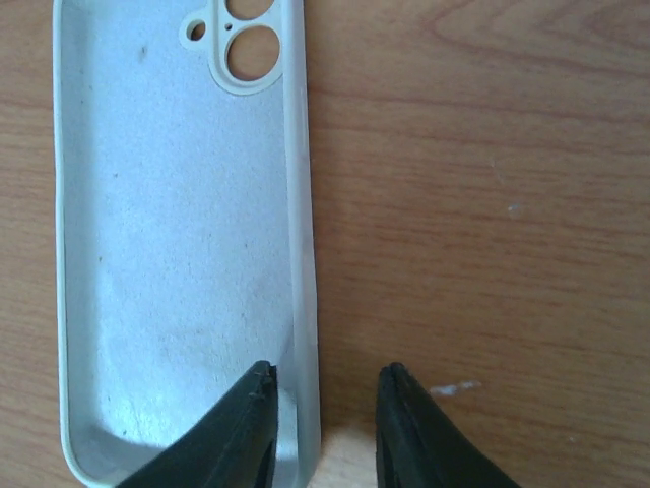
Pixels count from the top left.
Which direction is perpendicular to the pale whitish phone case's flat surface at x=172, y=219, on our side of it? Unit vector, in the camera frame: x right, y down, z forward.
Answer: [-0.26, -0.01, -0.97]
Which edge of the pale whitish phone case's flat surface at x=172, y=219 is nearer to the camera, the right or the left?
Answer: the right edge
